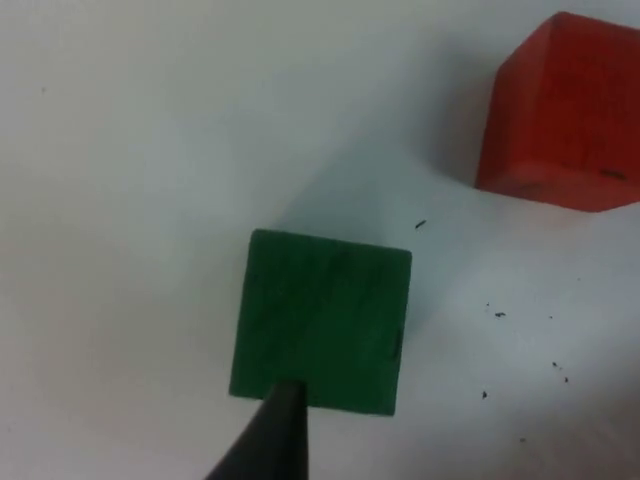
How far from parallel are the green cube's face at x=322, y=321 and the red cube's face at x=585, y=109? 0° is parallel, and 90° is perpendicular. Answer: 1 degree.
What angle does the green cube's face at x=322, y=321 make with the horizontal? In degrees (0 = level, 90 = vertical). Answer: 2 degrees.
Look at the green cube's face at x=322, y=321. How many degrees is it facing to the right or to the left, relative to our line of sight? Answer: 2 degrees right.
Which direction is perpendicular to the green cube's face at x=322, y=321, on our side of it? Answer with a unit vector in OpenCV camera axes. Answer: (0.03, -0.10, -0.99)
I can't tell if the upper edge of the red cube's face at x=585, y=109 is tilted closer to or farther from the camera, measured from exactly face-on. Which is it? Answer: Farther.
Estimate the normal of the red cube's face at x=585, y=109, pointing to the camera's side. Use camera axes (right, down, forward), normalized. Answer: (0.04, -0.11, -0.99)
